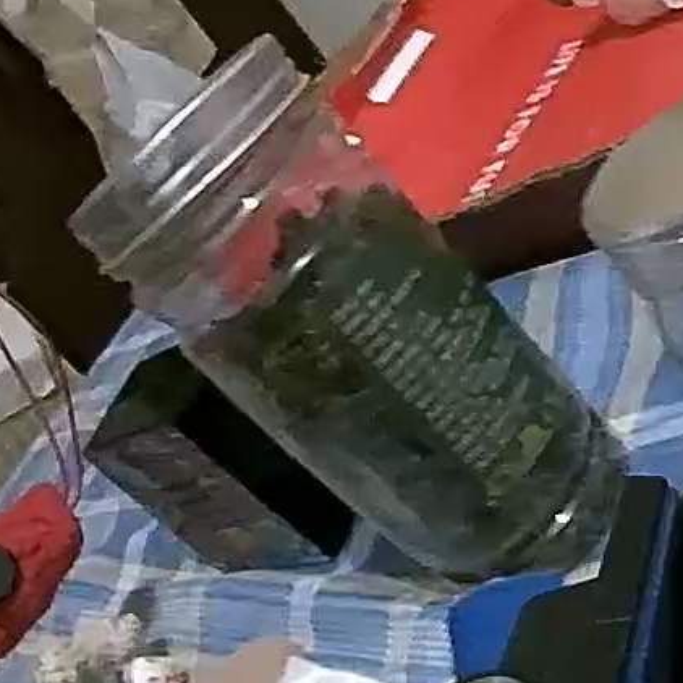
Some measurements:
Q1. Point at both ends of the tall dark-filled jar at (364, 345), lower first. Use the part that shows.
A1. (580, 562) and (165, 114)

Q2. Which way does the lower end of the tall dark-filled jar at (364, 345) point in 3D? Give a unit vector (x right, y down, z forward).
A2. x=0.66, y=0.69, z=0.29

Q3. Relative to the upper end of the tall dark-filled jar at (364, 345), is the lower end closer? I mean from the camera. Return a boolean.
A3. false

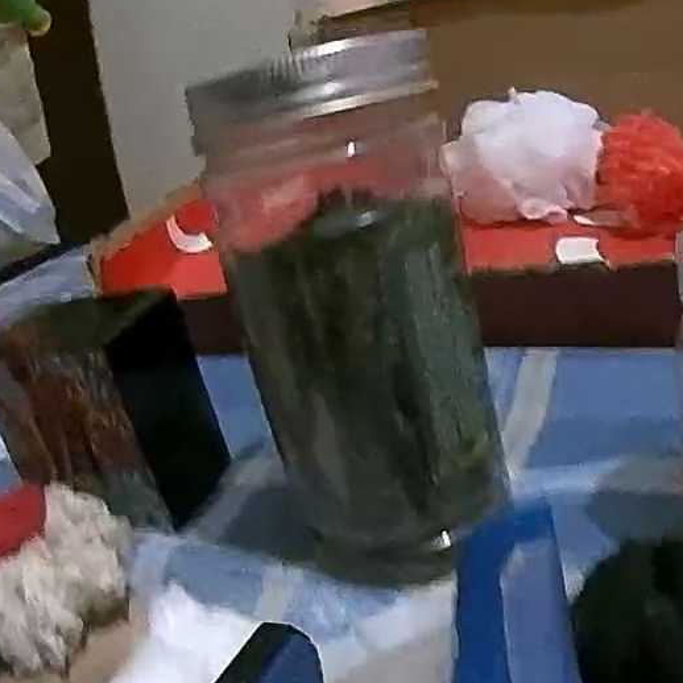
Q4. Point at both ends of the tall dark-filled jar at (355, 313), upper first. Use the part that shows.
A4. (315, 44) and (414, 580)

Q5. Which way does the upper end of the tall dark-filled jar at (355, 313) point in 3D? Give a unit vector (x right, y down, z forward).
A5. x=-0.20, y=-0.93, z=-0.32

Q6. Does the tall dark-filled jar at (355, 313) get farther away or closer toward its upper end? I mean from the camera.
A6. closer

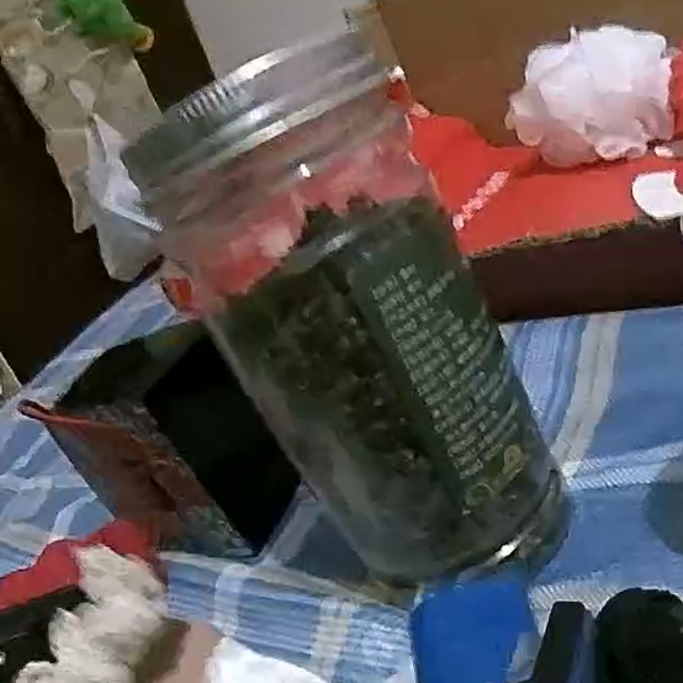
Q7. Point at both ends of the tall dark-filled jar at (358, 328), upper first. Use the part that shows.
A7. (244, 66) and (493, 584)

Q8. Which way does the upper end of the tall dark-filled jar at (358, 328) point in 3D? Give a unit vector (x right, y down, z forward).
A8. x=-0.44, y=-0.84, z=-0.32

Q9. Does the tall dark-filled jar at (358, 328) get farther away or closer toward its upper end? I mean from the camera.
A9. closer

